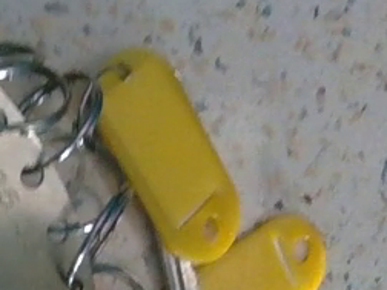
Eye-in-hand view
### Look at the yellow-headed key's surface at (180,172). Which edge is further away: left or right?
right

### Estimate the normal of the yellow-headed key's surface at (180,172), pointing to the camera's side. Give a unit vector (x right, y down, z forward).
x=0.58, y=-0.05, z=-0.82

